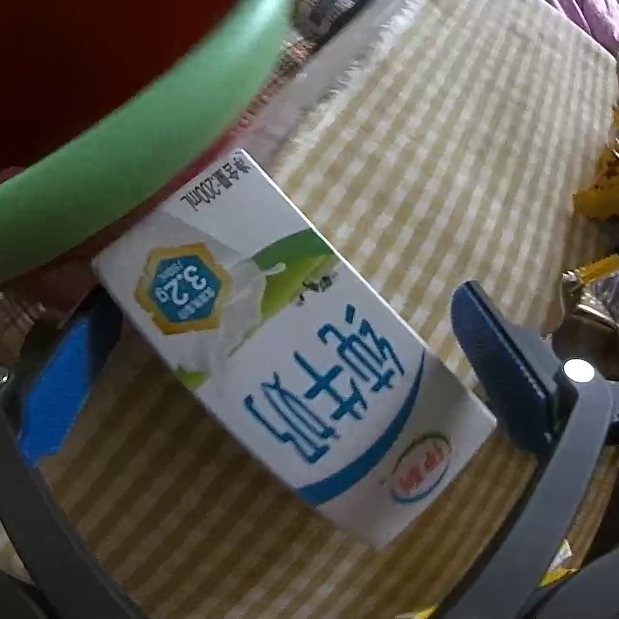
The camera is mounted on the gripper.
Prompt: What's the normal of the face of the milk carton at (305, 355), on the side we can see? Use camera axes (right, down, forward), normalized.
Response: [0.14, -0.08, -0.99]

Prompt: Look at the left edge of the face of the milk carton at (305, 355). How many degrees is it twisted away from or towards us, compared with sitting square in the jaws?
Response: towards by 4 degrees

